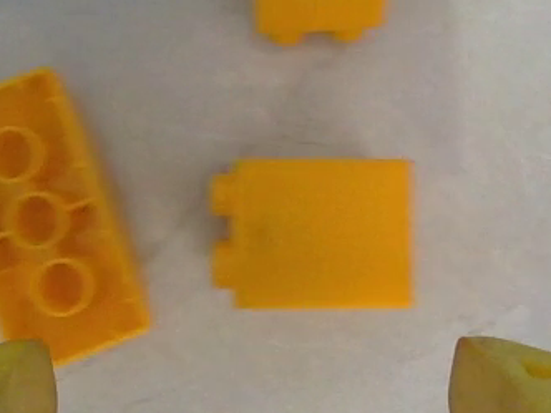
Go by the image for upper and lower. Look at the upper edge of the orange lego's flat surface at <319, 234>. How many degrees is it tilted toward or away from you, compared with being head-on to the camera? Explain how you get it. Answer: Normal (right, down, forward): (0.05, 0.05, -1.00)
Result: Toward by 5 deg.
